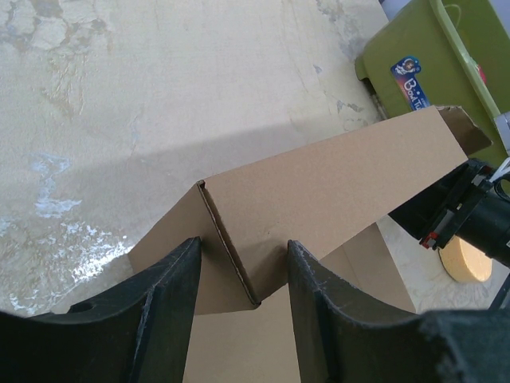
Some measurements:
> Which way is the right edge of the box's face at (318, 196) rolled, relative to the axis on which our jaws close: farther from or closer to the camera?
farther
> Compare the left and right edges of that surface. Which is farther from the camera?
right
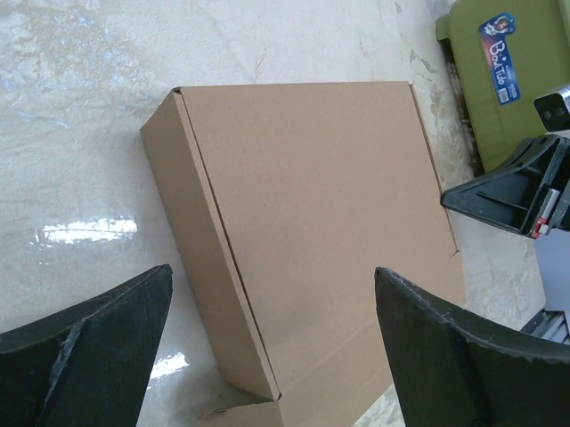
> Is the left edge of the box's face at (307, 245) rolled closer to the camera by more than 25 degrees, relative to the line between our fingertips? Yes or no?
yes
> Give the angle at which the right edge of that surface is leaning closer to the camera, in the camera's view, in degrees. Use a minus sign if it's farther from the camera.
-42
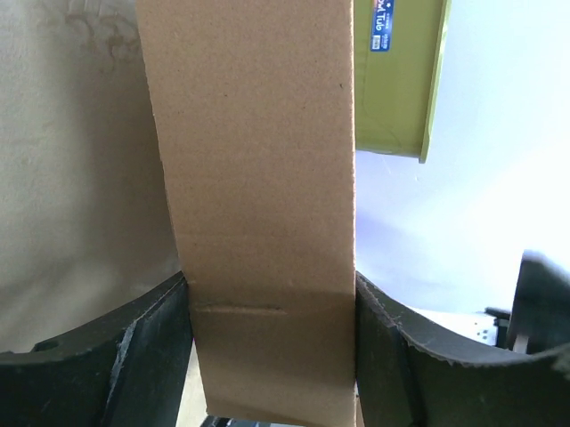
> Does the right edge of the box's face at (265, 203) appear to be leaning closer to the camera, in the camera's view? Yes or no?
yes
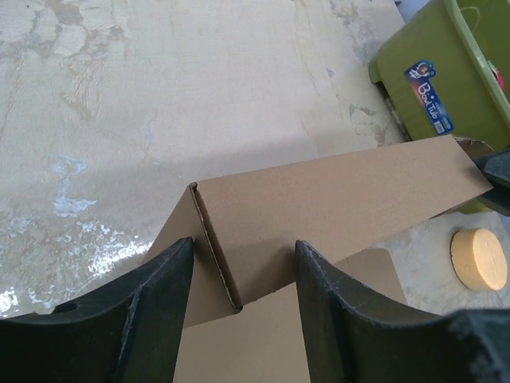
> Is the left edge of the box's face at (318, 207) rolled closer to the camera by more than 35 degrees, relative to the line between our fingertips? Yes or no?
no
